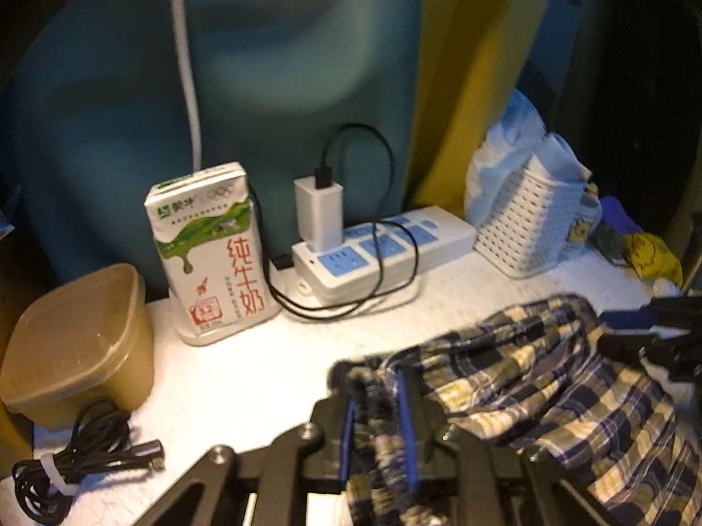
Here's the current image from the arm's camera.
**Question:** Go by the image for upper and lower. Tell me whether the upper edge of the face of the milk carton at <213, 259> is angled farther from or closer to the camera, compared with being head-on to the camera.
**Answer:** closer

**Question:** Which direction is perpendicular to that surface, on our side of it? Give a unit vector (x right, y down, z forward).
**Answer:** [0.47, 0.49, -0.73]

